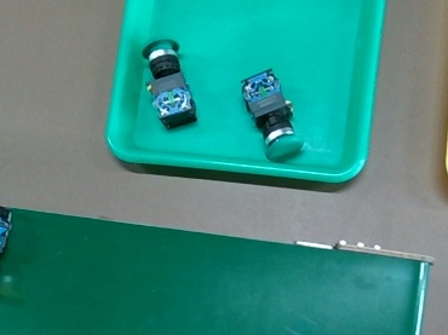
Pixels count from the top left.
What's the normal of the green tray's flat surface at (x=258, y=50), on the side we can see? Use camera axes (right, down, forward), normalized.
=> (-0.15, -0.31, -0.94)
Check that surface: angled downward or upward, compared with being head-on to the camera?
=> Upward
